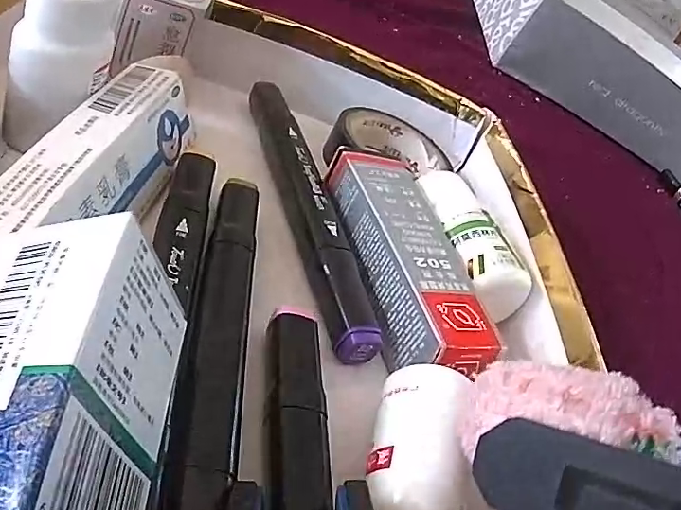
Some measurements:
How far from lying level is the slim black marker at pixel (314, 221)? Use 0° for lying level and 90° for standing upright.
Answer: 0°
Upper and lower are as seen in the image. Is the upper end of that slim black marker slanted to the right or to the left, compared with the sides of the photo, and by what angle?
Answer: left by 21°
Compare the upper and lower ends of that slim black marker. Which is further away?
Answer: upper
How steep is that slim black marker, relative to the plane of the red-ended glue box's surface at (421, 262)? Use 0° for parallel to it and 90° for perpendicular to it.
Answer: 0°
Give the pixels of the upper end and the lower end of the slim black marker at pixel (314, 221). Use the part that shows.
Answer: (259, 82) and (366, 361)
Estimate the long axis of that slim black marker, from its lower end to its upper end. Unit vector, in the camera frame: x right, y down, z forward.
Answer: (-0.29, -0.73, 0.62)
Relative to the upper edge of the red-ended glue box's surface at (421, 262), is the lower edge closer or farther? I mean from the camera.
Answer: closer
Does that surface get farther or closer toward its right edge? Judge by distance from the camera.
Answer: farther
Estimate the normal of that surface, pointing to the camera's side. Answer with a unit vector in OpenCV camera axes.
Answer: (0.40, -0.68, -0.61)
